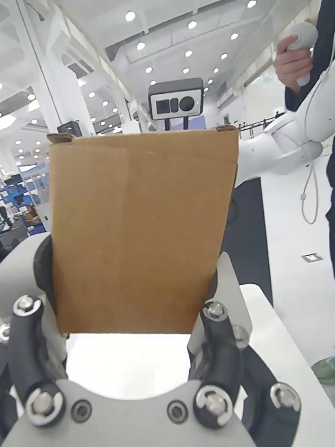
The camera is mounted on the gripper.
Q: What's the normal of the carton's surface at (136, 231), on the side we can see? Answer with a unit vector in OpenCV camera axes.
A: (0.16, 0.13, -0.98)
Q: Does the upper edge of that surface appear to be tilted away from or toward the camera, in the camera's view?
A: Toward
